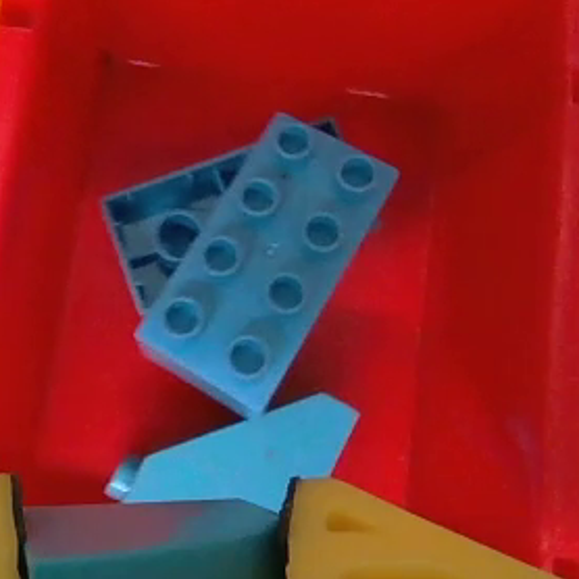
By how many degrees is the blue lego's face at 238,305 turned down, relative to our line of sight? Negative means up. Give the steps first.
Normal (right, down, forward): (0.16, -0.18, -0.97)
Result: -9
